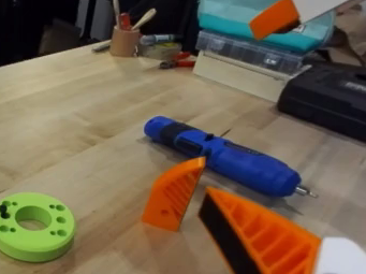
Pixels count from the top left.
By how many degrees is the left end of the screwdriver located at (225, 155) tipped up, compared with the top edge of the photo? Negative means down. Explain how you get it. Ends: left (147, 121); right (316, 196)
Result: 24
